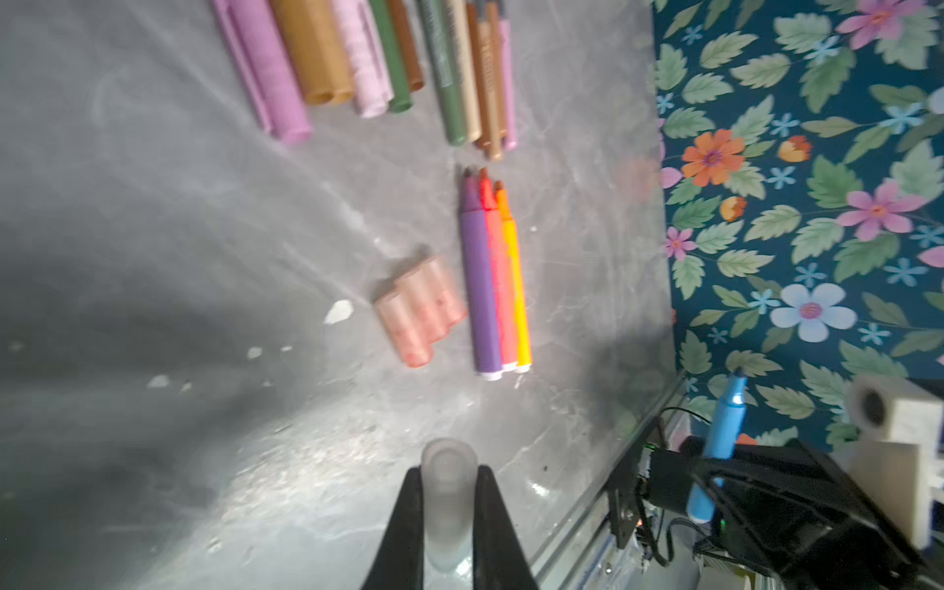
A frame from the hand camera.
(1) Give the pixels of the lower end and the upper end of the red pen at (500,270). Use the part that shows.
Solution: (514,370) and (485,167)
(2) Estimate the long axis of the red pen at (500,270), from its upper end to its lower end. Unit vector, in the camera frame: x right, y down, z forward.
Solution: [0.16, 0.98, 0.09]
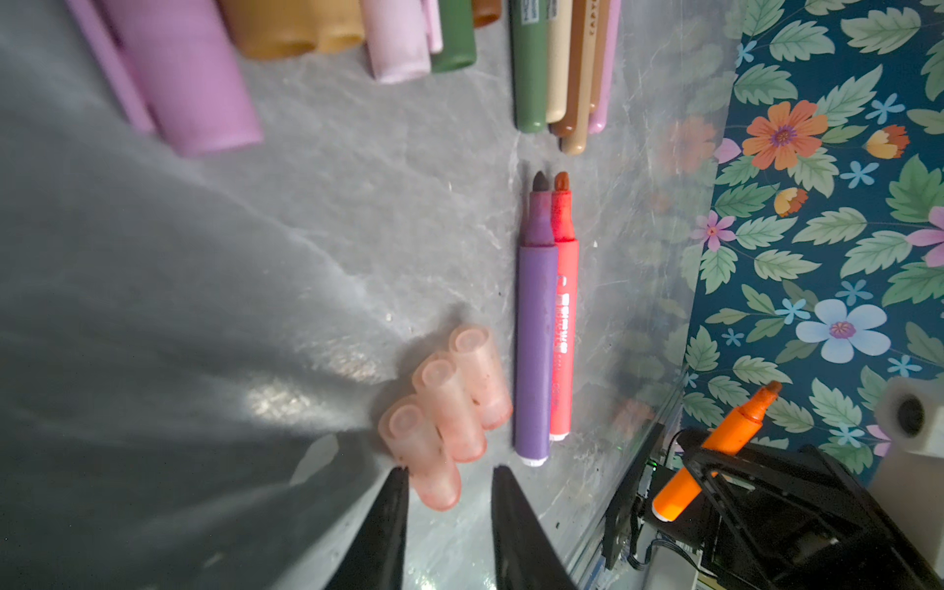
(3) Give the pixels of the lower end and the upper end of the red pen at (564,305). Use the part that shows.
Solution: (562,441) and (565,171)
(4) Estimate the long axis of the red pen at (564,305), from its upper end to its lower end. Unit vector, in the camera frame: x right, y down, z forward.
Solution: [0.07, 0.95, 0.29]
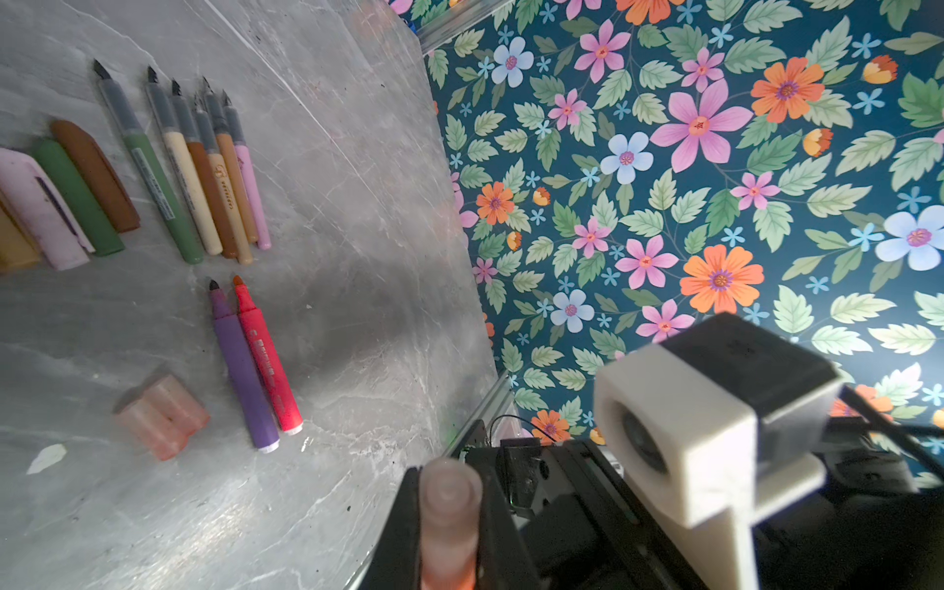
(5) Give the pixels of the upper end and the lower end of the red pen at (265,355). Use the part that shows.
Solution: (234,276) and (296,433)
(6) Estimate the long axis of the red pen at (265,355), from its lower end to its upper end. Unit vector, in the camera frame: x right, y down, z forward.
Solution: [-0.30, -0.94, -0.14]
